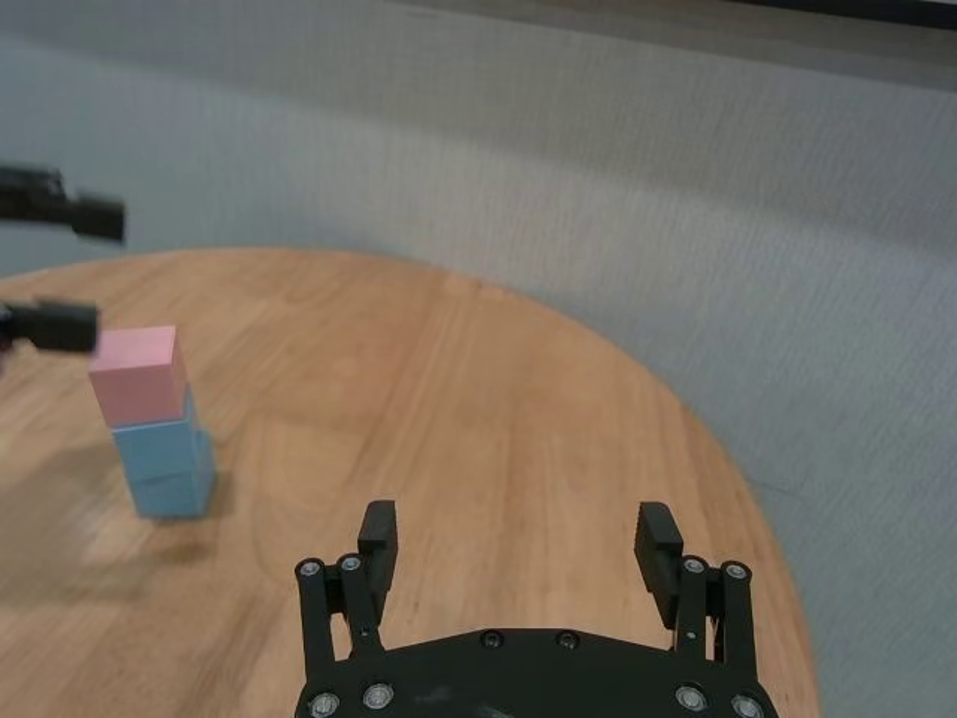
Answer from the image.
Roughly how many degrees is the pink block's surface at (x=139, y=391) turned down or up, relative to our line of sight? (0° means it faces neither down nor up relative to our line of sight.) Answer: down by 37 degrees
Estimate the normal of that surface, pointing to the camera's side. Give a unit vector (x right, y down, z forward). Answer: (0.28, 0.55, -0.79)
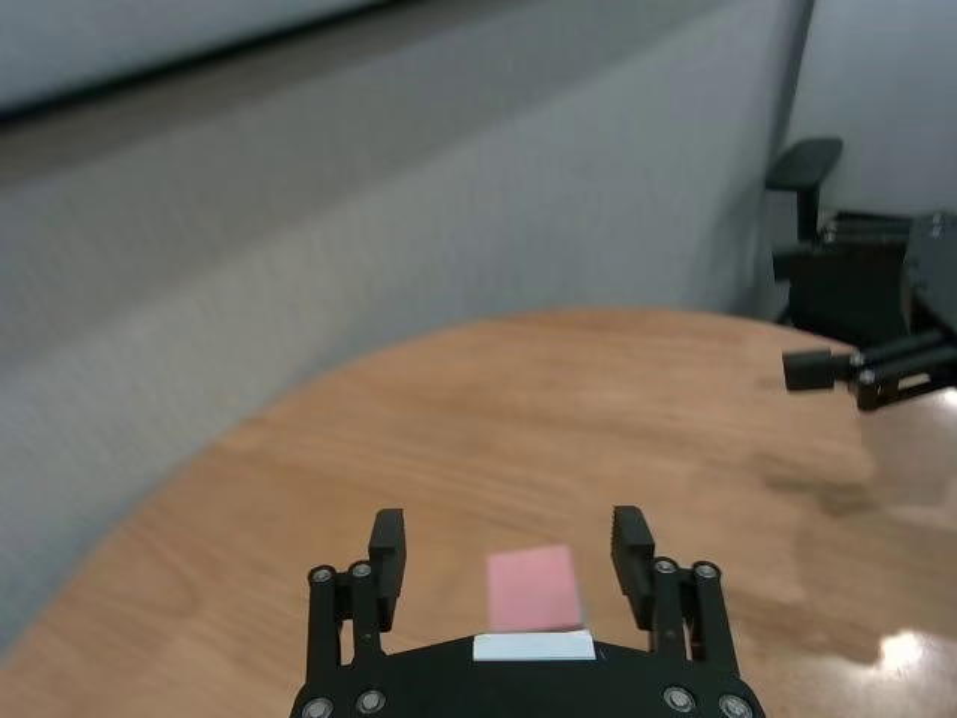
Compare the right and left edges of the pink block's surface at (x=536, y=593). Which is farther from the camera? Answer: the left edge
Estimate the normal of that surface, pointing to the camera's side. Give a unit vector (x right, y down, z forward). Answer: (-0.23, -0.76, -0.61)
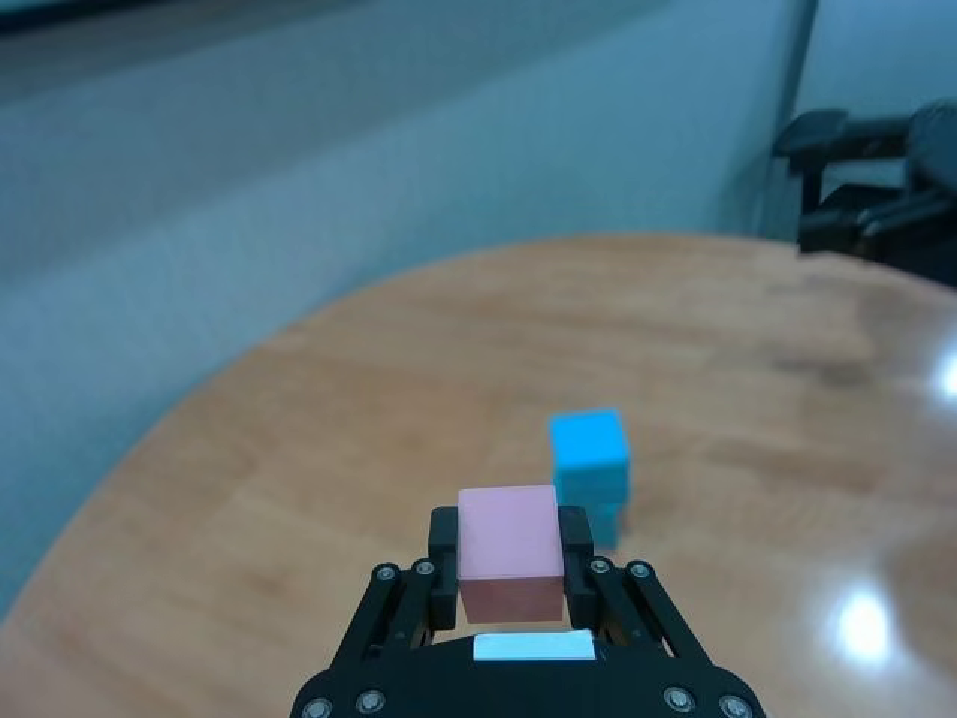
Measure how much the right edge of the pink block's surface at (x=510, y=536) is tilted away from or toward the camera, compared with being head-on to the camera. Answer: toward the camera by 5 degrees
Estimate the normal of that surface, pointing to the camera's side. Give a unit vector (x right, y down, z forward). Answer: (-0.12, -0.75, -0.65)
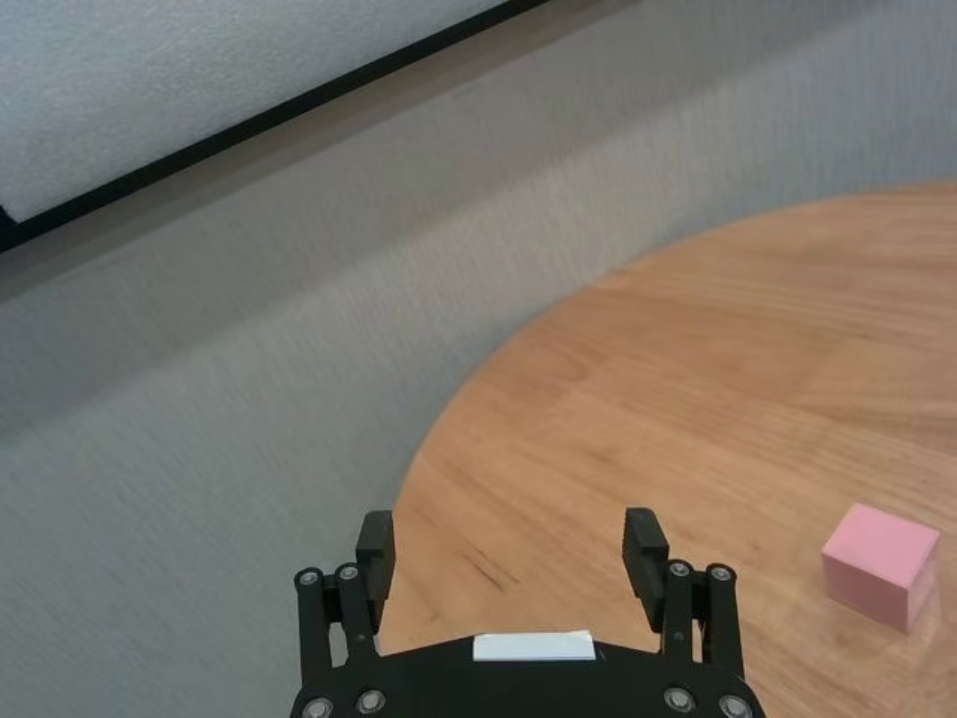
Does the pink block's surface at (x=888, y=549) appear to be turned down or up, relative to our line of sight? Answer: up
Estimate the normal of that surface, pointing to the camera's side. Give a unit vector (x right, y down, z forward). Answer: (-0.36, -0.80, -0.48)
